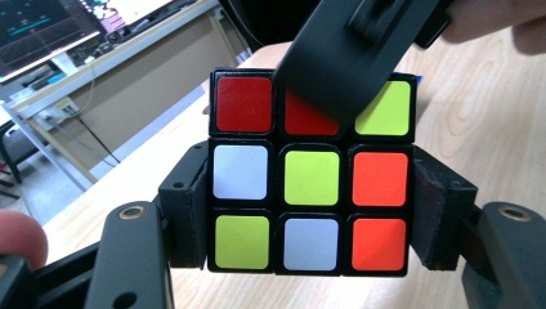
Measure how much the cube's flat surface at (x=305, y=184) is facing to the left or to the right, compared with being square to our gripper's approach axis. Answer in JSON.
{"direction": "left", "degrees": 1}
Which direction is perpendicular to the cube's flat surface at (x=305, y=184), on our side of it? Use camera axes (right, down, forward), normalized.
(-0.01, 0.07, -1.00)
